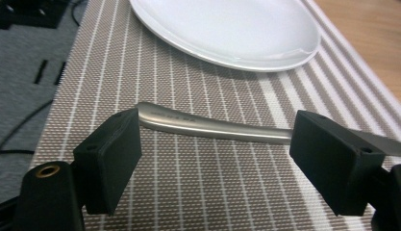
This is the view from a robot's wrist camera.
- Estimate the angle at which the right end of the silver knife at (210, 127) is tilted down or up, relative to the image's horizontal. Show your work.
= Ends: right (291, 139); left (134, 115)
Result: Down by 9 degrees
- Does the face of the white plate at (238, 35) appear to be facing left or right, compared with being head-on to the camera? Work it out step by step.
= Normal (right, down, forward): [0.19, -0.58, -0.80]
Result: Right
